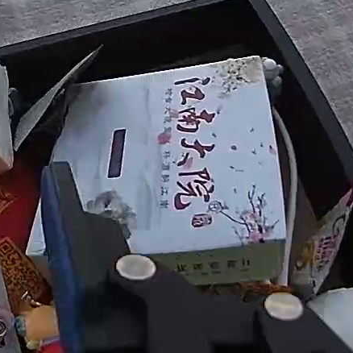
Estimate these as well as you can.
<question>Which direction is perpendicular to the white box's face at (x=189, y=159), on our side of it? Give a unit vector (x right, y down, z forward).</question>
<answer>[-0.16, -0.60, -0.79]</answer>
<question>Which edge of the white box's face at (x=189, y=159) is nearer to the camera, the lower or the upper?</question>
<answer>Lower.</answer>
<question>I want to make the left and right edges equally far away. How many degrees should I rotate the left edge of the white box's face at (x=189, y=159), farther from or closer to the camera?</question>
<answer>Turn it closer to the camera by 10°.</answer>
